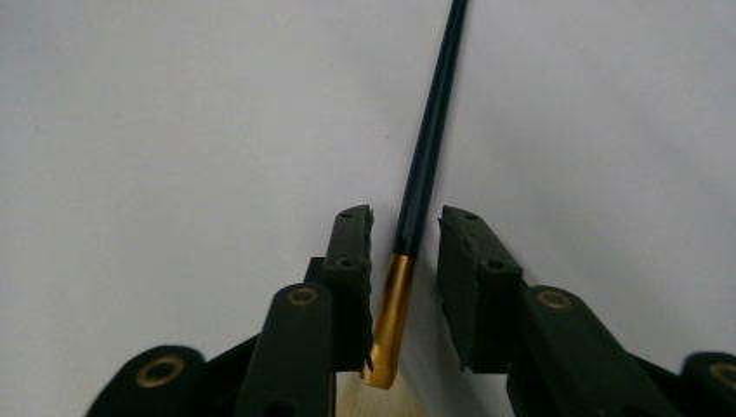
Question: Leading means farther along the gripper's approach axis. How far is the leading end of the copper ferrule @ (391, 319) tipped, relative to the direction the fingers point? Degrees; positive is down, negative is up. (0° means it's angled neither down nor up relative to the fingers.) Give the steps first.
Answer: Ends: upper (403, 255); lower (379, 388)
Axis, lower to upper (right, down, forward): (0.20, -0.93, 0.30)
Fingers: (0.00, -0.31, 0.95)
Result: -55

